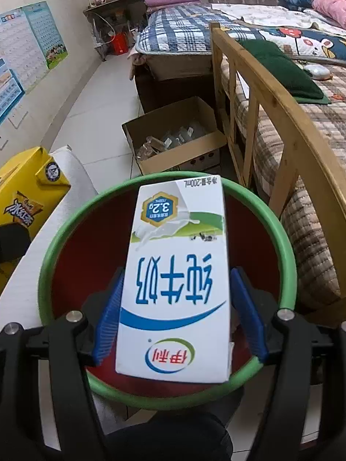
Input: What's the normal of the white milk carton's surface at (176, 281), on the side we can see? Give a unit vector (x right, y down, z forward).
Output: [-0.26, -0.48, -0.84]
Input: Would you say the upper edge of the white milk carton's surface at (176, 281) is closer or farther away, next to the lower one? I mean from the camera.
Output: Farther away.
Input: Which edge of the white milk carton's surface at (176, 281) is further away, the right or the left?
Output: The left edge.
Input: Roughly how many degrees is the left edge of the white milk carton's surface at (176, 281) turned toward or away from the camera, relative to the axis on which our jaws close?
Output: 14° away from the camera.
